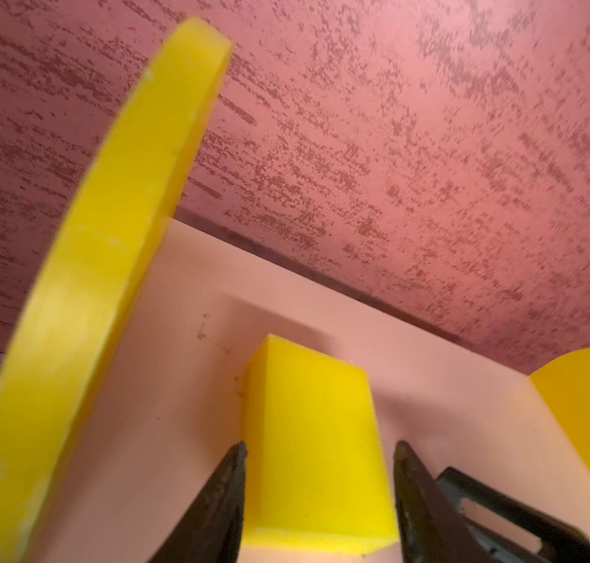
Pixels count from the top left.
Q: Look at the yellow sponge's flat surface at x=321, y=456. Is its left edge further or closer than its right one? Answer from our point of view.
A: Closer
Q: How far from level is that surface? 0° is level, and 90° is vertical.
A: 1 degree
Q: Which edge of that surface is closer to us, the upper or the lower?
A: The lower edge
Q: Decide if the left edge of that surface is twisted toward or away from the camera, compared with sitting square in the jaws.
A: Toward the camera
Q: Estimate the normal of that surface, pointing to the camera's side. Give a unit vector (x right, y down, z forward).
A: [0.49, -0.66, -0.57]
